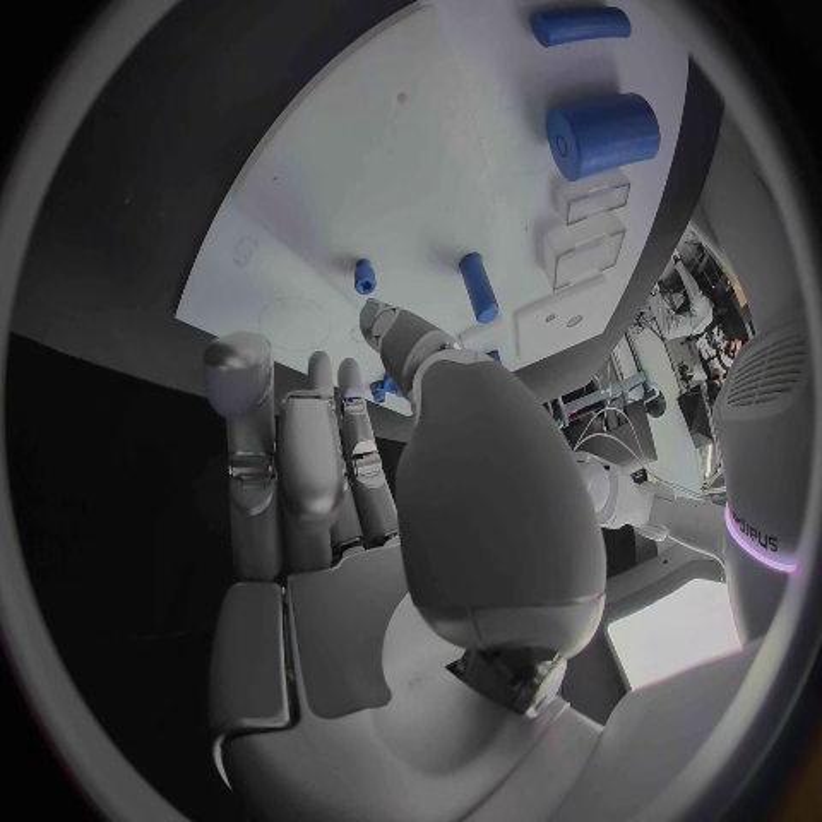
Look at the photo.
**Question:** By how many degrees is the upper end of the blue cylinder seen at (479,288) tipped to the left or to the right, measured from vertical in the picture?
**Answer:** to the left by 19°

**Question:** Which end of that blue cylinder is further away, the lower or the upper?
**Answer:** the upper end

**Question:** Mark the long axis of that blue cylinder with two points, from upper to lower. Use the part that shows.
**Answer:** (467,255) and (489,321)

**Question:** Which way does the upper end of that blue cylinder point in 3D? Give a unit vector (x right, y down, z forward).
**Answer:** x=-0.18, y=-0.94, z=0.28

